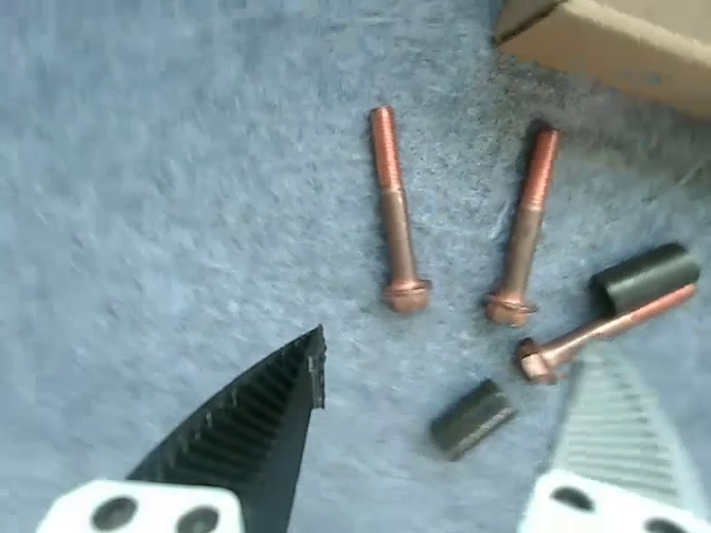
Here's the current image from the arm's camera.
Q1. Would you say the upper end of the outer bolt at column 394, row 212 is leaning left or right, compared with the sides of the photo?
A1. left

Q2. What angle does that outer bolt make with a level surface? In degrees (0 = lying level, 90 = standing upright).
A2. 3 deg

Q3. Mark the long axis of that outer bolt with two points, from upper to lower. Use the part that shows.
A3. column 379, row 107 and column 409, row 312

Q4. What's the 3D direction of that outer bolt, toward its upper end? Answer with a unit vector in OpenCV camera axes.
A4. x=-0.16, y=-0.97, z=-0.19

